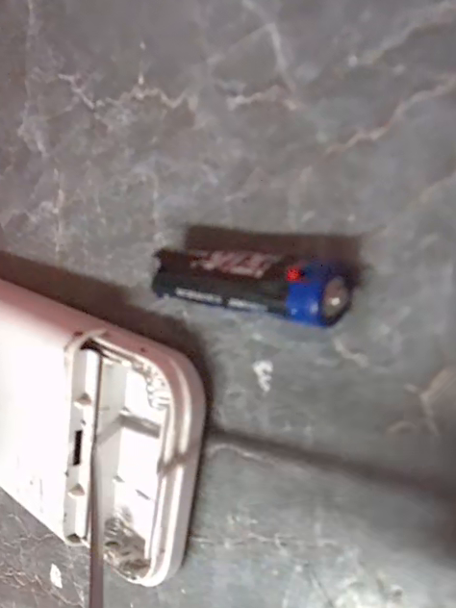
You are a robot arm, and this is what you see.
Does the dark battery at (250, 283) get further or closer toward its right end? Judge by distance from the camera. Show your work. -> Ends: right (351, 298); left (154, 268)
Axis, left to right (right, down, forward): (0.74, 0.15, -0.66)
Result: Closer
